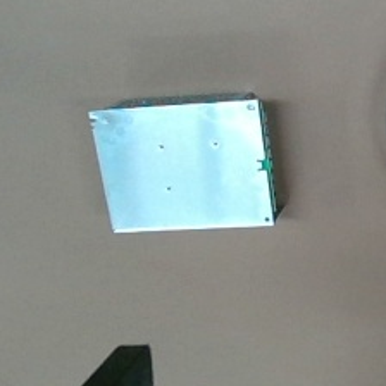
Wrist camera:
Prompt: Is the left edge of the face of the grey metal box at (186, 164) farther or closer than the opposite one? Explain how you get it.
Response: Normal (right, down, forward): (-0.33, 0.34, -0.88)
Result: Farther

